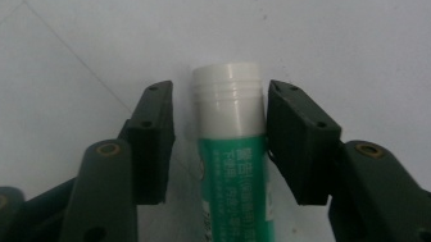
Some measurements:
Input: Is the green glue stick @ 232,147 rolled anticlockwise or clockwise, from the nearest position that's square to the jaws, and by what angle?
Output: 2 degrees anticlockwise
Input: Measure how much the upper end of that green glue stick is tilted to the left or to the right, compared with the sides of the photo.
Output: 3 degrees left
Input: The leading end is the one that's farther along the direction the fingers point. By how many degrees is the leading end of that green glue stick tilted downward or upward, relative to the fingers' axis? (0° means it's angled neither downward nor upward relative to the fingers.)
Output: 65 degrees up
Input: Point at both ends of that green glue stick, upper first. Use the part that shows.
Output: 228,63 and 236,241
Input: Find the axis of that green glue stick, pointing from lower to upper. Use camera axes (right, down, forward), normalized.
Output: [-0.04, -1.00, 0.00]
